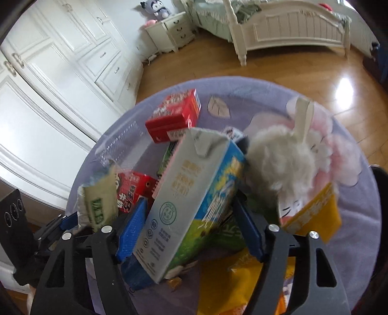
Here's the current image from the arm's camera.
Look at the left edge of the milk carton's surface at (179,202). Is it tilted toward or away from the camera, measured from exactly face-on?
away
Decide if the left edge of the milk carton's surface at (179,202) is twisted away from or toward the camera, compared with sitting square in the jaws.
away
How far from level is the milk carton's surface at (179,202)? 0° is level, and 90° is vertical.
13°
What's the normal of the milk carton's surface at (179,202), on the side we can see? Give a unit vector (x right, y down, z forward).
(-0.53, -0.32, -0.78)
